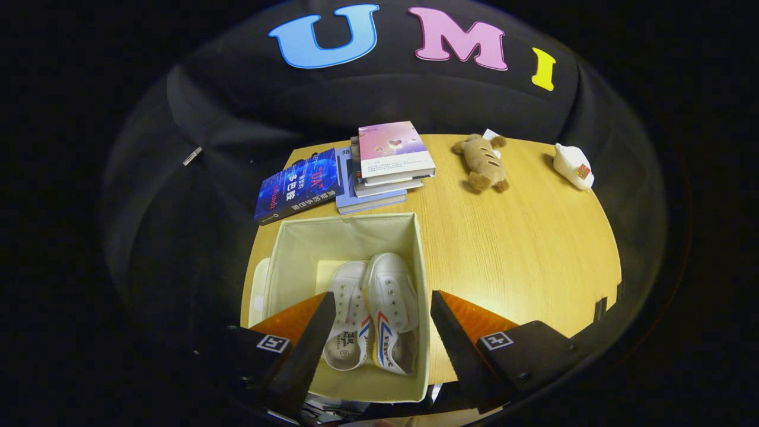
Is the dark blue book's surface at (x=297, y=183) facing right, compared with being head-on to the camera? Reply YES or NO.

NO

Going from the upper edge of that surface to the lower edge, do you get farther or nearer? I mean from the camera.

nearer

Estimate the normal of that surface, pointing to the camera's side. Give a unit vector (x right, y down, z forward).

(-0.23, -0.46, -0.86)

